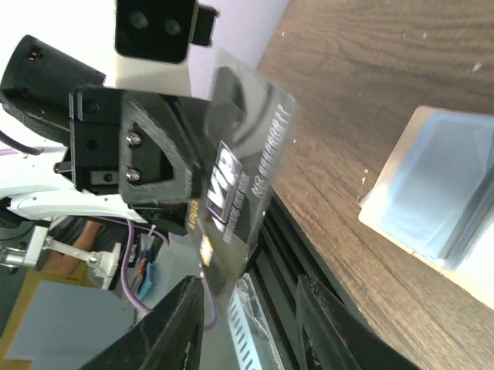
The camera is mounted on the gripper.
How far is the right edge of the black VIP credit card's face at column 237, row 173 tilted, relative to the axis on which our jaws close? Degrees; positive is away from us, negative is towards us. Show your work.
Normal (right, down, forward): [-0.88, 0.03, -0.48]
Line between the fingertips: [1.00, 0.00, -0.01]
Result: -61
